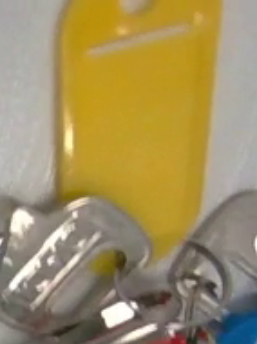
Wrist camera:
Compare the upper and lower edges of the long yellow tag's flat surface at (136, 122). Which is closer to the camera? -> Upper
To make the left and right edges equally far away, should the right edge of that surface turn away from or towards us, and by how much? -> Turn it 28 degrees towards us
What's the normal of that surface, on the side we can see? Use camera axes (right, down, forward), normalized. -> [0.46, 0.19, -0.87]
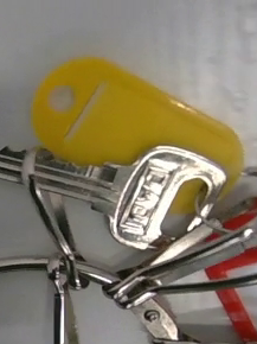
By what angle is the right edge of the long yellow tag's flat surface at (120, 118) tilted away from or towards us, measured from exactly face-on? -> 3 degrees away
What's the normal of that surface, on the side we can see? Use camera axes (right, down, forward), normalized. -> [0.07, 0.21, -0.98]
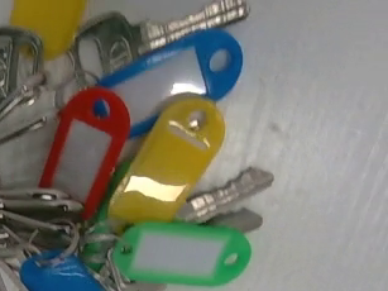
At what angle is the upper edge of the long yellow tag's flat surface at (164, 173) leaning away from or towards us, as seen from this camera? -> 5 degrees towards
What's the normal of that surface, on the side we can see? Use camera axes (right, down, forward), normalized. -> [0.22, 0.04, -0.97]
